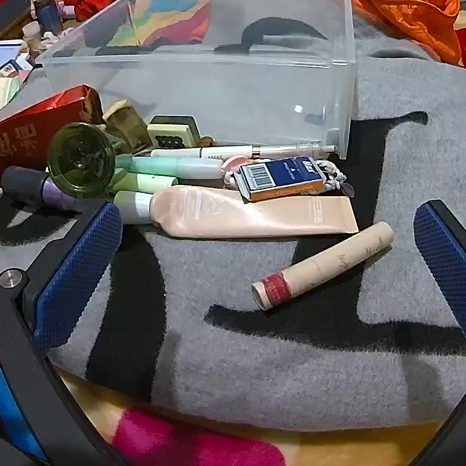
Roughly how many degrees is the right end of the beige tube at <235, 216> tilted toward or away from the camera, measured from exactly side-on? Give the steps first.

Ends: right <357, 217>; left <114, 205>
Axis, left to right (right, down, forward): (0.99, 0.05, -0.11)
Result: toward by 7 degrees

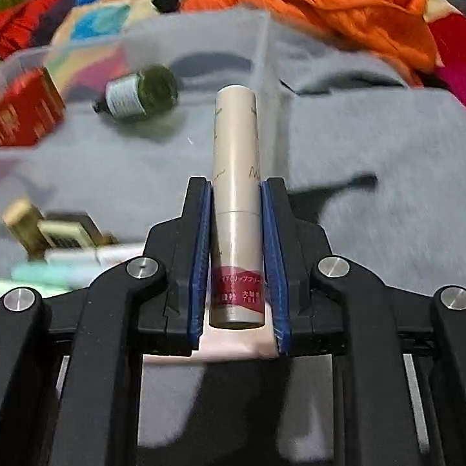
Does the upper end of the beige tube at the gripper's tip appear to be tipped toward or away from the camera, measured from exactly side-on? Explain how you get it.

Ends: upper <235, 86>; lower <237, 328>
Axis, lower to upper (right, down, forward): (0.00, -0.90, 0.44)
Result: away

